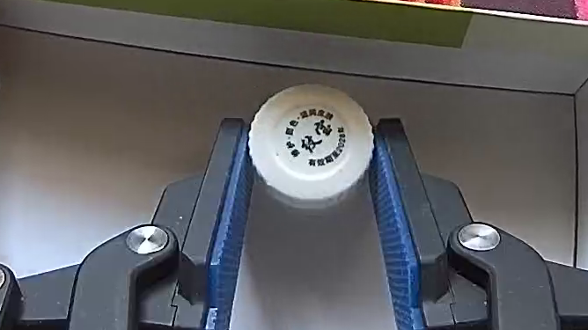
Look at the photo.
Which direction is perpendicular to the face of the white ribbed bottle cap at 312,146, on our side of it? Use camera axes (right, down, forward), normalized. x=-0.10, y=-0.26, z=-0.96
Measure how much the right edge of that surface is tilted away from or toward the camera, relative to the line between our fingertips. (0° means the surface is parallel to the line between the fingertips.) toward the camera by 5°
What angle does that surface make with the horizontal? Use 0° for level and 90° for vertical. 1°
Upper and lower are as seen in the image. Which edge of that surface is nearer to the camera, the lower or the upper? the lower edge
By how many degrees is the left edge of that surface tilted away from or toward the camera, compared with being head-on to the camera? away from the camera by 4°
